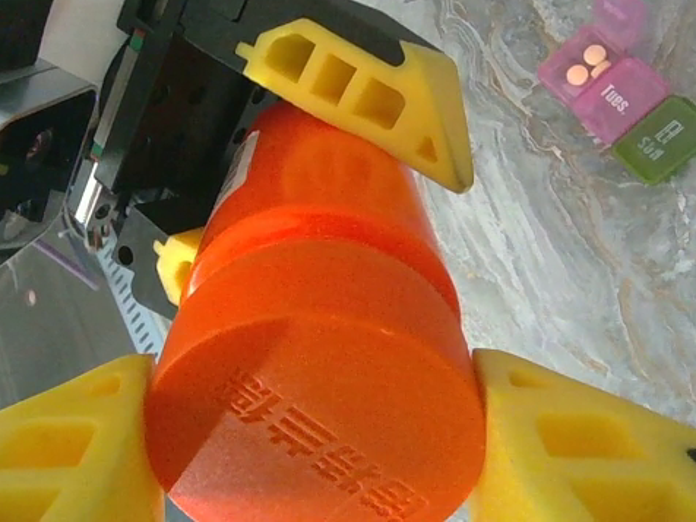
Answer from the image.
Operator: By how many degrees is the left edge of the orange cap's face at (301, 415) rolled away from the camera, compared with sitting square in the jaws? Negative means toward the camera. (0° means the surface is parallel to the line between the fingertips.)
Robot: 3
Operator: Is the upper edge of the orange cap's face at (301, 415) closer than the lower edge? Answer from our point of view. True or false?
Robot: True.
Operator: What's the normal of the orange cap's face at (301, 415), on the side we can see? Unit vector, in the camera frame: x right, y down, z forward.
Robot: [0.02, 0.51, -0.86]
